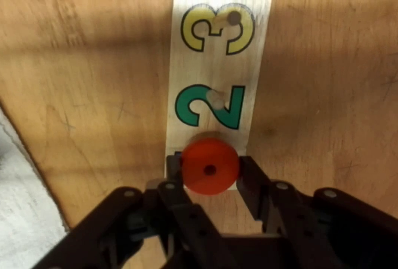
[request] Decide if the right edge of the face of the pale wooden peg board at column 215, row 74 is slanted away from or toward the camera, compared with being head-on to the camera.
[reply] Away from the camera.
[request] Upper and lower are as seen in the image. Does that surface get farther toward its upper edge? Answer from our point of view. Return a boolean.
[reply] False
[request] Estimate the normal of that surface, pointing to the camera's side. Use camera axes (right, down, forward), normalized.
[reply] [0.11, 0.36, -0.93]
